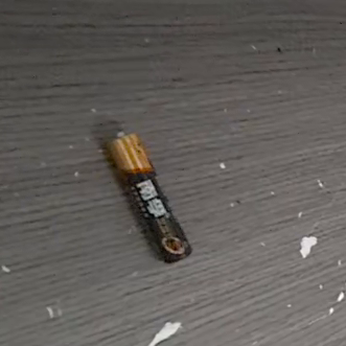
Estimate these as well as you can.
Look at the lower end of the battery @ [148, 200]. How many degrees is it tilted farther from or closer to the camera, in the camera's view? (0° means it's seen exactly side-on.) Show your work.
Ends: lower [177, 260]; upper [118, 136]
Axis, upper to lower (right, down, forward): x=0.39, y=0.92, z=0.09
Result: farther by 6°

